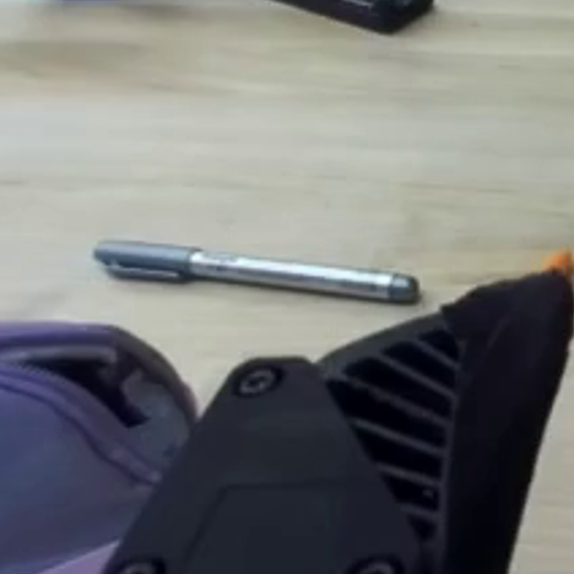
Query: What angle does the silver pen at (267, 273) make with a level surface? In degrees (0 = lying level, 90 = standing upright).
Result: 0°
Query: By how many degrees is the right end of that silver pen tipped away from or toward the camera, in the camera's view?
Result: toward by 36°
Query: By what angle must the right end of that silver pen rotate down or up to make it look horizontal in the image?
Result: turn it up by 6°
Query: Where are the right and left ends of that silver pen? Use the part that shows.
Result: (419, 289) and (94, 253)
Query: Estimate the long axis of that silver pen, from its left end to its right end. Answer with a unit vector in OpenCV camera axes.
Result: (0.82, 0.12, -0.56)
